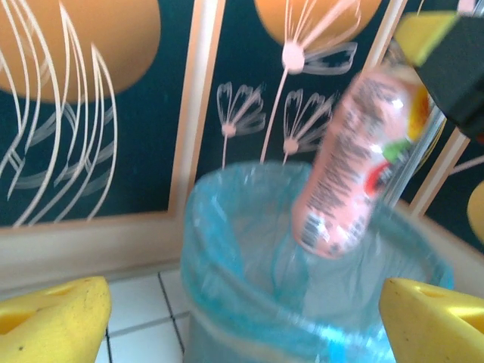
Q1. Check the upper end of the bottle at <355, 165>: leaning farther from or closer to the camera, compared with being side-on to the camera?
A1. Closer to the camera.

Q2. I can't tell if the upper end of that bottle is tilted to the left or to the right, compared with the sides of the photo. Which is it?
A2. To the right.

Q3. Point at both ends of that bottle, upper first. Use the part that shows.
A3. <403, 65> and <312, 253>

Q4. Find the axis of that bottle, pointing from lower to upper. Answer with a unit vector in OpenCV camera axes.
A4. x=0.23, y=-0.84, z=-0.50

